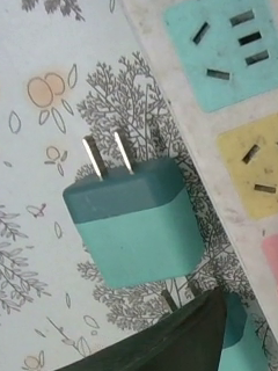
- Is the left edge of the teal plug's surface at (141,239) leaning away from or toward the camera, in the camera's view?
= away
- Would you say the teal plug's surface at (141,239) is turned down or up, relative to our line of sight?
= down
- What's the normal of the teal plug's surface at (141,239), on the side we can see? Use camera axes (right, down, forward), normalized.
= x=-0.32, y=0.33, z=-0.89
